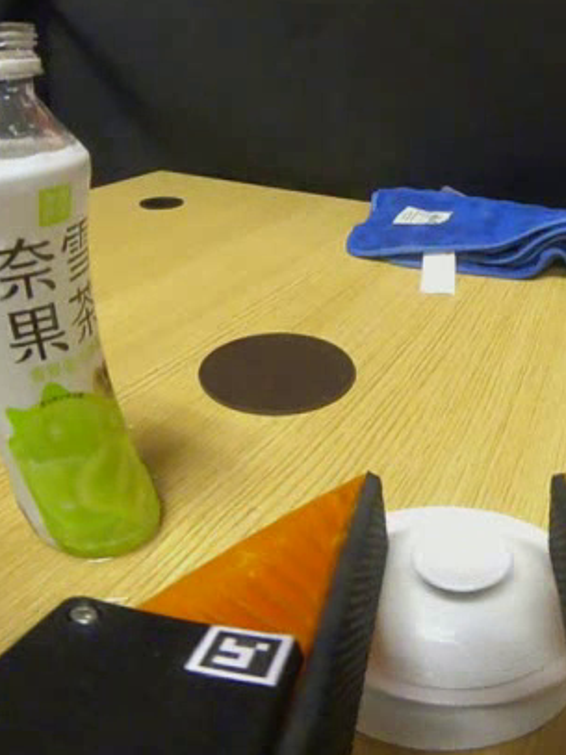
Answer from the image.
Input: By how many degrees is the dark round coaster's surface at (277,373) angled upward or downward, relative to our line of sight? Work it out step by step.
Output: Normal (right, down, forward): [-0.07, -0.82, -0.57]
Result: 56 degrees up
